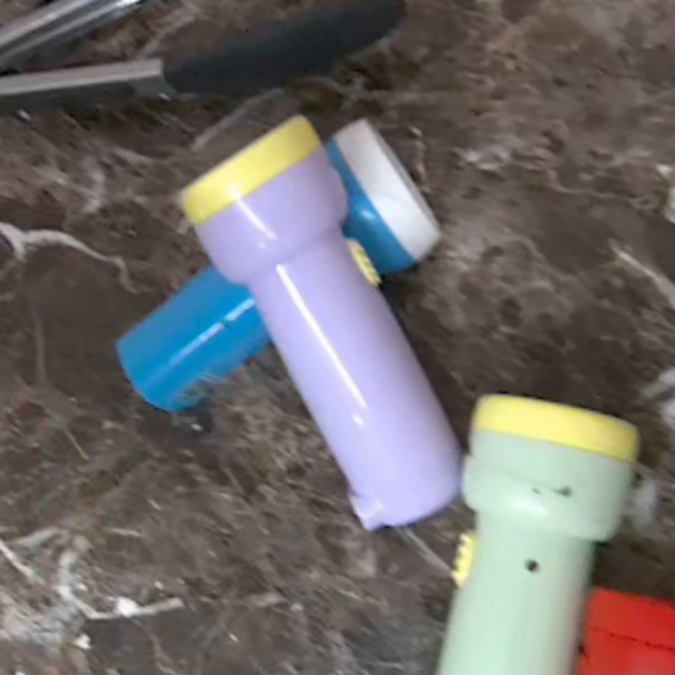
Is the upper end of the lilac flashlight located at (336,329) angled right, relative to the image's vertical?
no
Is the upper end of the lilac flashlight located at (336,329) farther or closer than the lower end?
closer
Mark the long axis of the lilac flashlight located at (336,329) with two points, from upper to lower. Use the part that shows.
(239,151) and (435,511)
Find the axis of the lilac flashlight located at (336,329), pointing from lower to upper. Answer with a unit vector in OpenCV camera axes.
[-0.49, -0.85, -0.21]
